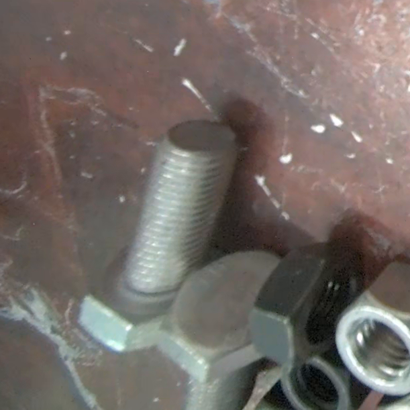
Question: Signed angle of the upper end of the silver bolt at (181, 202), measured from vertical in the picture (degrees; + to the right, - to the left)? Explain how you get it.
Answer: Ends: upper (206, 120); lower (152, 294)
Result: 17

